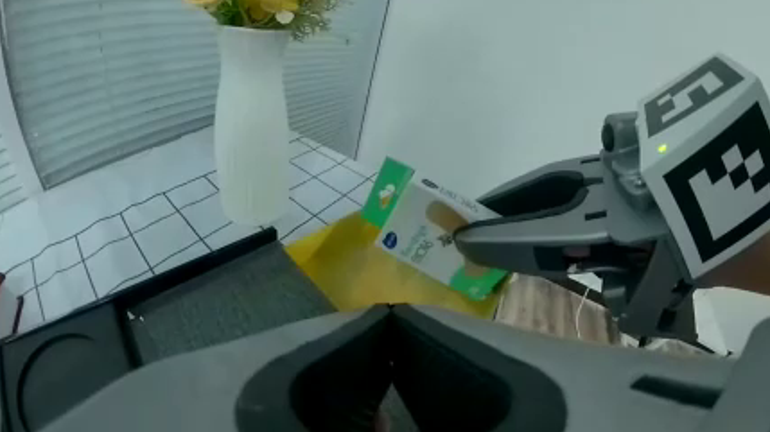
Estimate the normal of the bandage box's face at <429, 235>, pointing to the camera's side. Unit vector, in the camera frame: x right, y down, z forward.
x=-0.30, y=0.50, z=-0.81
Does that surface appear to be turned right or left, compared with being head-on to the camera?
left
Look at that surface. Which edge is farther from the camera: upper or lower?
lower
